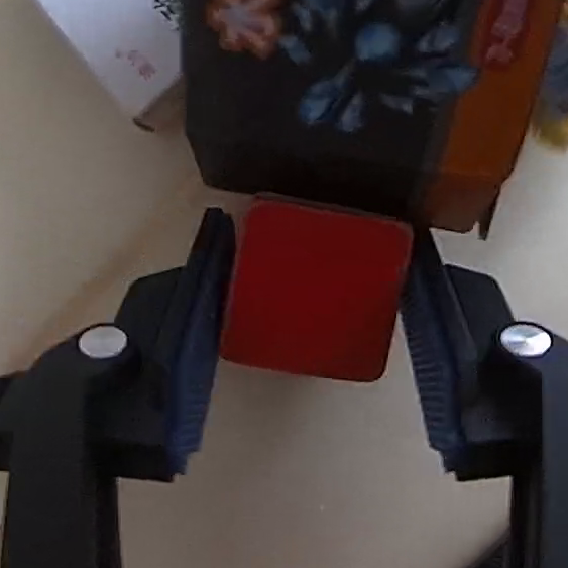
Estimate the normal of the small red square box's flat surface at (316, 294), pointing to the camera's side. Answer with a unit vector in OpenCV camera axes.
(-0.05, 0.24, -0.97)

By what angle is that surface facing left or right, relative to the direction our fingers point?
left by 1°

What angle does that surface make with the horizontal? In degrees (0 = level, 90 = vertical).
6°

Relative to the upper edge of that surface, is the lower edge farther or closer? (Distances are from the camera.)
farther

